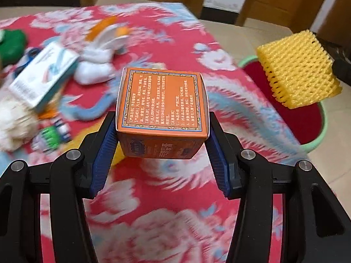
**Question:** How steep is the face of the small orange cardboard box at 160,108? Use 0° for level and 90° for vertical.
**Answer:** 7°

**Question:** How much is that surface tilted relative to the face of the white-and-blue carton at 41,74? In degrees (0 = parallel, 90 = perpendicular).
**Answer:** 10°

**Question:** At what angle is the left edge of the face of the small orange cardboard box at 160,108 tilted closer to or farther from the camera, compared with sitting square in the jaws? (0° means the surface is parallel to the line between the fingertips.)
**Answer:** Closer to the camera by 4°

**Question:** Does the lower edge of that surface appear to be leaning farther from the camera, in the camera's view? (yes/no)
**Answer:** No

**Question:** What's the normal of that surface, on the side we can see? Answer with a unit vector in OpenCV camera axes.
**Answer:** [0.14, -0.38, -0.91]

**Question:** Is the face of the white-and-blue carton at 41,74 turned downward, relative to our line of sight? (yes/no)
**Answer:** No

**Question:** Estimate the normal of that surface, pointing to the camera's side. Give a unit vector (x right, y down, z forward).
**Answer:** [0.29, -0.30, -0.91]

